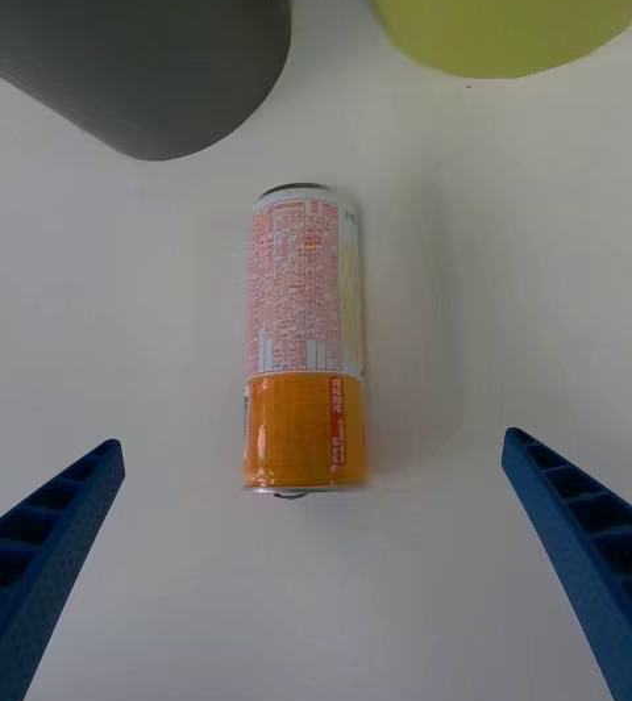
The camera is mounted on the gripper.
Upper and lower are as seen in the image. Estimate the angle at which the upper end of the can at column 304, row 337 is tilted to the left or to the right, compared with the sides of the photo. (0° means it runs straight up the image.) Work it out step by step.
Ends: upper column 308, row 184; lower column 299, row 496
Result: right by 2 deg

